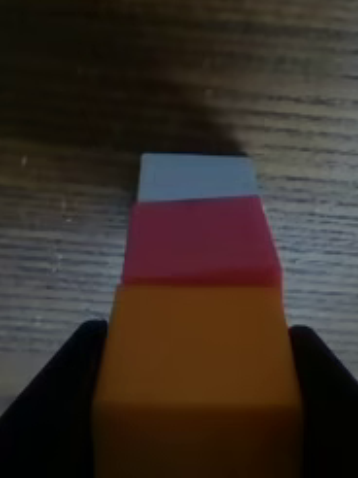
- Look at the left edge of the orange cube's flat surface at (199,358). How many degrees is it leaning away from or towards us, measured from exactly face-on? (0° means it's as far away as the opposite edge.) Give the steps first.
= Normal (right, down, forward): x=-0.02, y=-0.84, z=-0.54
Result: 0°.
